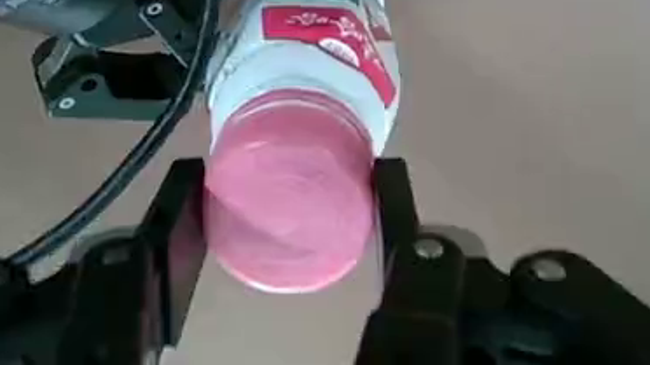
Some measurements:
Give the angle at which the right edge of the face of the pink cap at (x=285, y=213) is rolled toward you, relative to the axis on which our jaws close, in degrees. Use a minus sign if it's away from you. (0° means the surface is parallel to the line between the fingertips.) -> 1
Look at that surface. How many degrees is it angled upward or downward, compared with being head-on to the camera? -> 24 degrees downward
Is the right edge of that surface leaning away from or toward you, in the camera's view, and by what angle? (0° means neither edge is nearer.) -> 5 degrees toward me
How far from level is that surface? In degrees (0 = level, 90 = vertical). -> 7 degrees
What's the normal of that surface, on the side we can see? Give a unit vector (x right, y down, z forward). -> [-0.02, 0.36, -0.93]
